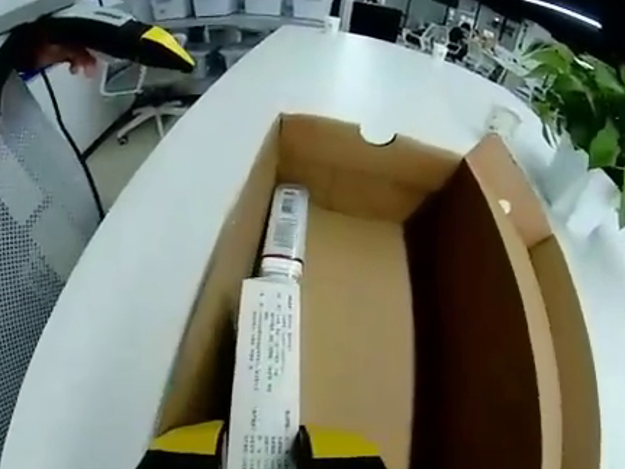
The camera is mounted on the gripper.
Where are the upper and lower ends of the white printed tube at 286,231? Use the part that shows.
291,184 and 280,278
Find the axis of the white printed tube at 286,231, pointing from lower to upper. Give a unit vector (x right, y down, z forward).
[0.04, -0.74, 0.67]
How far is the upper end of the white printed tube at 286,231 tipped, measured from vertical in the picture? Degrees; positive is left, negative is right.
-7
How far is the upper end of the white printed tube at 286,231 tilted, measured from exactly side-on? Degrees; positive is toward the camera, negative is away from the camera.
-44
